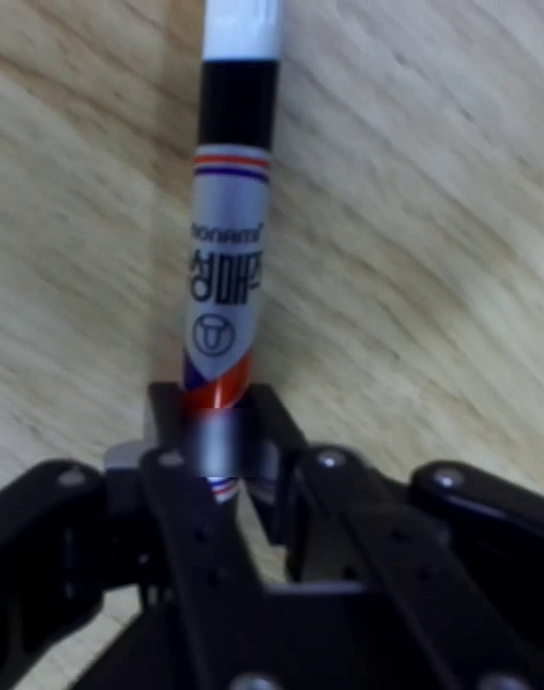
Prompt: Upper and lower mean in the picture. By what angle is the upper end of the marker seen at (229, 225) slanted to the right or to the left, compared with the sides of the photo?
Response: 5 degrees right

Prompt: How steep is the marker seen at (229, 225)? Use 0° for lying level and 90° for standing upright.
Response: 2 degrees

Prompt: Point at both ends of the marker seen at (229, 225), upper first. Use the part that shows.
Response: (248, 0) and (212, 426)

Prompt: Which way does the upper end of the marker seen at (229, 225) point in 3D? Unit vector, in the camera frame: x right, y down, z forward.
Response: x=0.10, y=-0.96, z=-0.27

